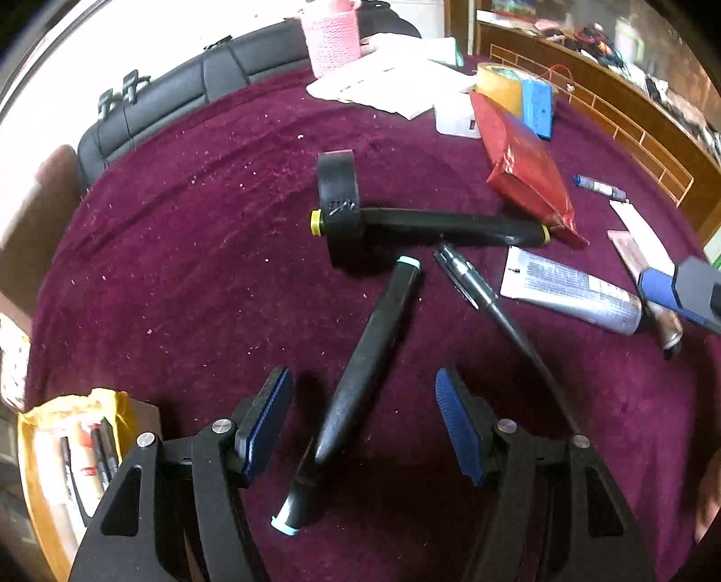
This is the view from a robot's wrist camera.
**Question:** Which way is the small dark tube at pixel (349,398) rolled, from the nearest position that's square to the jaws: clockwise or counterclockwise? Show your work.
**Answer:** Ends: upper (412,258); lower (281,532)
Axis, lower to upper (right, down, forward): (0.42, -0.82, 0.40)
Fingers: (-0.01, -0.23, 0.97)
Result: CW

